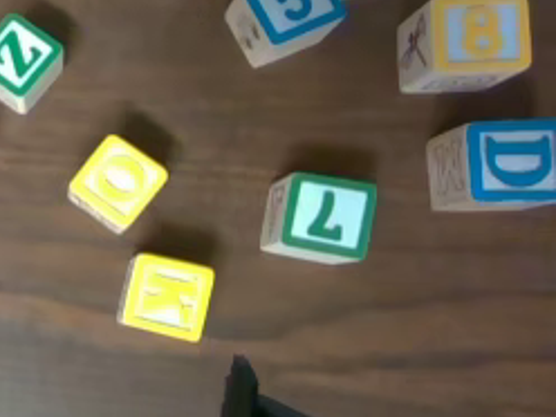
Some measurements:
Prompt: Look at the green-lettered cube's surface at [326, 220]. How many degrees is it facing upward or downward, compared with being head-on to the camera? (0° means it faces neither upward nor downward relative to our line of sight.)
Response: Up by 8 degrees.

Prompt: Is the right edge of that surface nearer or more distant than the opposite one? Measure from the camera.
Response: More distant.

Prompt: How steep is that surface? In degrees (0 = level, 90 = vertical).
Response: 1 degree.

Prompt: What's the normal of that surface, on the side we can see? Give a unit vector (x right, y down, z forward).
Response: [0.25, -0.15, -0.96]

